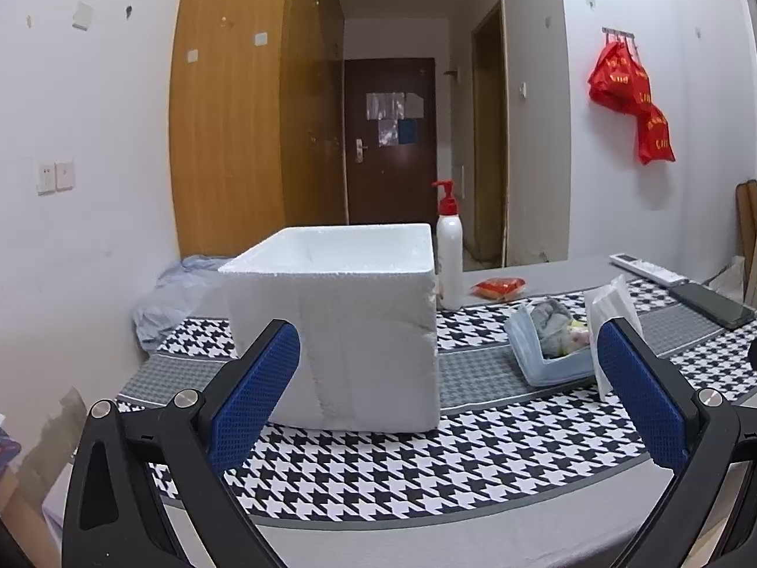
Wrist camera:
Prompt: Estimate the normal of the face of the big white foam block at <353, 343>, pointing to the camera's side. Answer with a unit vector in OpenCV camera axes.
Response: (-0.11, 0.36, -0.93)

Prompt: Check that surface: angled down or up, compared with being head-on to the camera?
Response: down

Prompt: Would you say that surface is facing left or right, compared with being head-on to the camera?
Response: left

